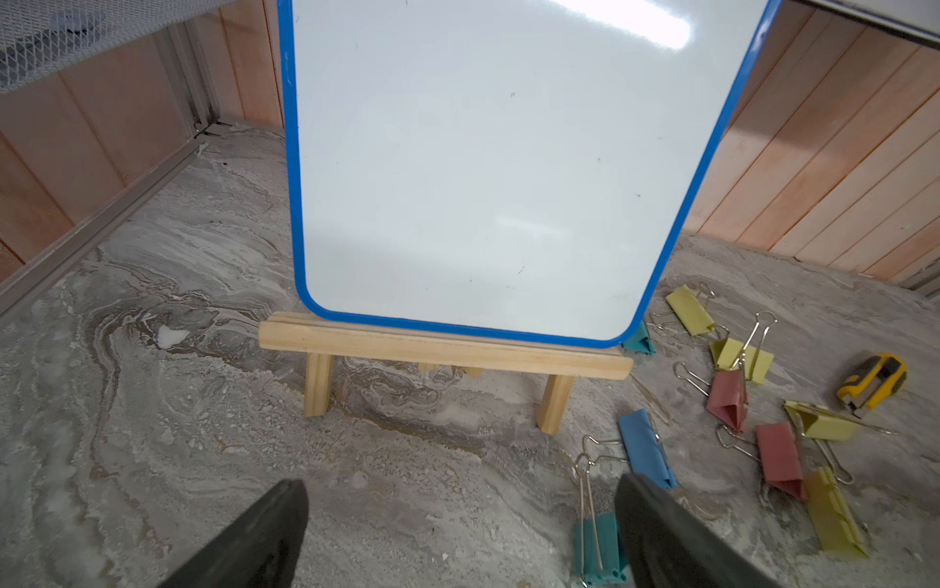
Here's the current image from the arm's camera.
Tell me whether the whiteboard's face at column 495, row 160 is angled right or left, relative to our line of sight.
Right.
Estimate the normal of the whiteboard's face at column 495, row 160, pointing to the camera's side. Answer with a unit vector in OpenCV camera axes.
[0.13, 0.43, -0.89]
